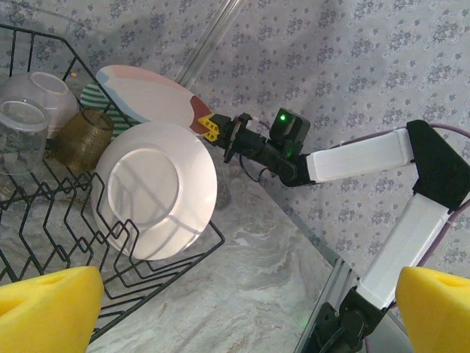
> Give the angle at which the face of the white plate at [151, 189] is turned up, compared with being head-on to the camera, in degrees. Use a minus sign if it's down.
5
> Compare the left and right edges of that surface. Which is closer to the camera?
The right edge.
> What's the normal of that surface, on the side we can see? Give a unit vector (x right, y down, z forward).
x=-0.22, y=-0.11, z=-0.97
